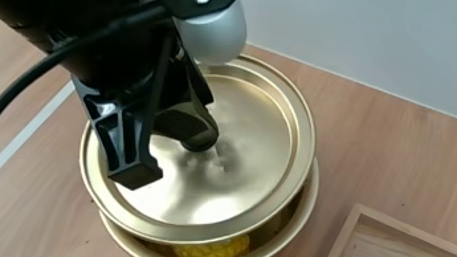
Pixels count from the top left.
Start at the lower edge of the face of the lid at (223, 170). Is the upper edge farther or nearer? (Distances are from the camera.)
farther
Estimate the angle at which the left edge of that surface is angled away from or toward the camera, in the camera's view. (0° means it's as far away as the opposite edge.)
away from the camera by 6 degrees
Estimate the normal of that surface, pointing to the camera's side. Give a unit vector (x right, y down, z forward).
[-0.07, -0.64, -0.76]
